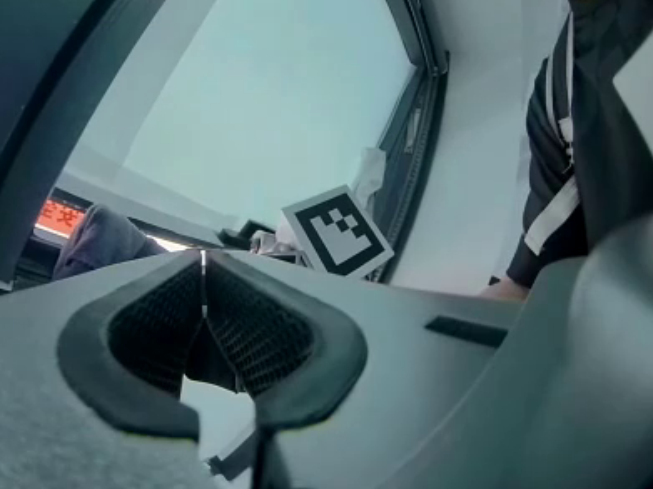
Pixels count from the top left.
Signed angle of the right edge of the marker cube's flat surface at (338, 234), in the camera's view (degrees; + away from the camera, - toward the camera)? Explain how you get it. Normal (right, down, forward): (0.45, -0.30, -0.84)
Result: 31
